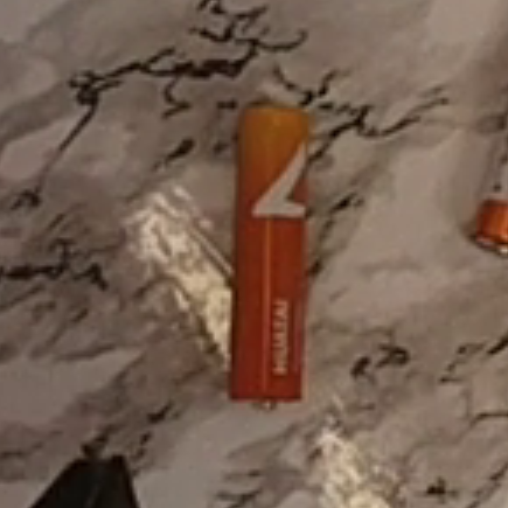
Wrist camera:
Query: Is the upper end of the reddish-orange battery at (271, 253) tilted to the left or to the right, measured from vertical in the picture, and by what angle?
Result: 0°
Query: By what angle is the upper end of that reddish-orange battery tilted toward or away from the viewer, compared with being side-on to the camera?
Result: away from the viewer by 7°
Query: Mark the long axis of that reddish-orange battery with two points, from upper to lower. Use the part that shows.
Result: (272, 106) and (271, 400)
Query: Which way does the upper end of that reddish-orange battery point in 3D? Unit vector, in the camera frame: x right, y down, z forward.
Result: (0.01, -0.99, 0.13)
